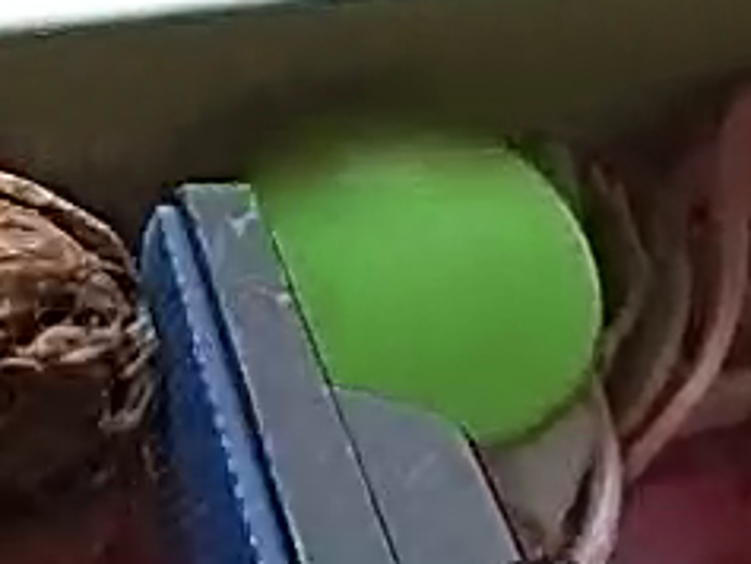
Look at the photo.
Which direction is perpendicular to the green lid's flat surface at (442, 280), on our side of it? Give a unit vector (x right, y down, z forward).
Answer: [0.33, -0.49, -0.81]
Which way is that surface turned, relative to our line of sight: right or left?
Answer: right
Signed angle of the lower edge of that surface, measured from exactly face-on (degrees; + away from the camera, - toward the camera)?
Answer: -32
